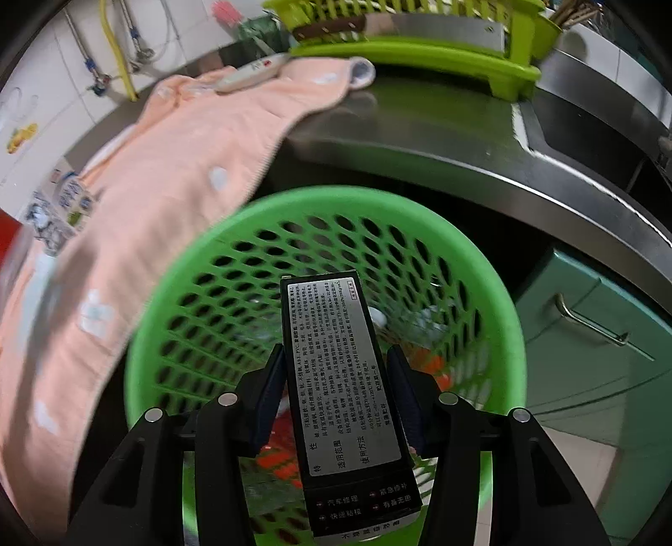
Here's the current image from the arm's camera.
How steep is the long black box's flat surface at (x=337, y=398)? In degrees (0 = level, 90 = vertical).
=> 19 degrees
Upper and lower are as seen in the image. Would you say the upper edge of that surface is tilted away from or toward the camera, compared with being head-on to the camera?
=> away
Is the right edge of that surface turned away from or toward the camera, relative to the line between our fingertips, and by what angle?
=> 2 degrees away
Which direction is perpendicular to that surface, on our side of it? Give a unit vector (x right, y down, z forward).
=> [0.04, -0.75, -0.66]
